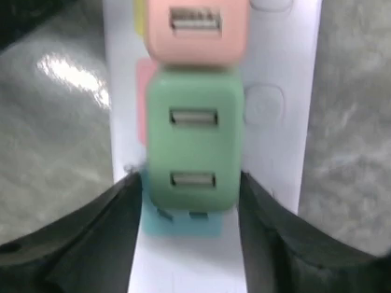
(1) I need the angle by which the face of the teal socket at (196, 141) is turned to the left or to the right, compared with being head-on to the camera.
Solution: 2° left
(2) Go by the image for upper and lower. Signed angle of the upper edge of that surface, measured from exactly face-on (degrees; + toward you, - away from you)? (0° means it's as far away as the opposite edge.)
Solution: 22
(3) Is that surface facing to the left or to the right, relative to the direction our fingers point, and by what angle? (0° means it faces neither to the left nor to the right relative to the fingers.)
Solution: 1° left
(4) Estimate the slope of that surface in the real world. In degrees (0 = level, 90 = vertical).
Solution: 2°
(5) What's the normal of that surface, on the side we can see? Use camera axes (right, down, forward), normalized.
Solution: x=-0.04, y=0.38, z=-0.92
